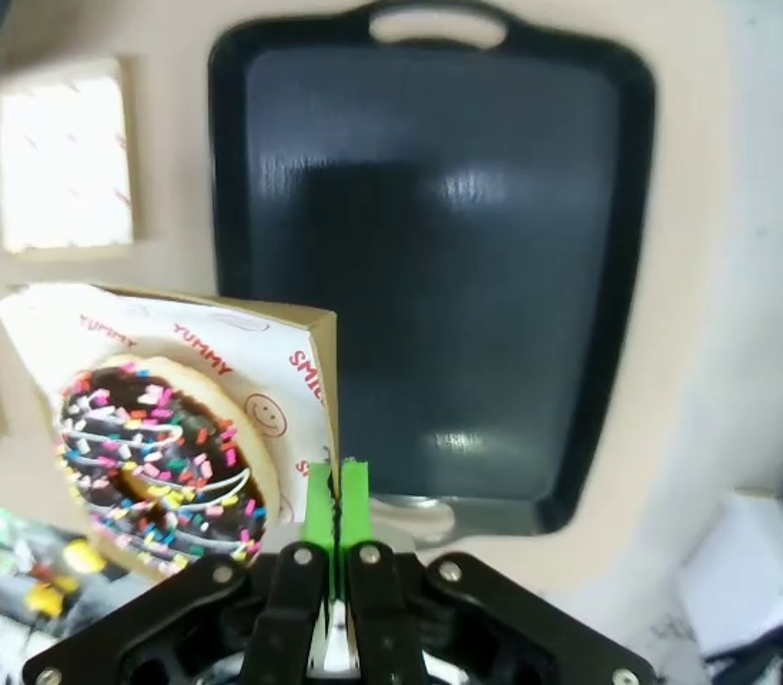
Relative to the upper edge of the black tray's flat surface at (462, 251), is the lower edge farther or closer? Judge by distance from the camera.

Farther.

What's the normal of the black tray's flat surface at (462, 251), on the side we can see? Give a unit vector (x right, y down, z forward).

[-0.03, 0.40, -0.92]

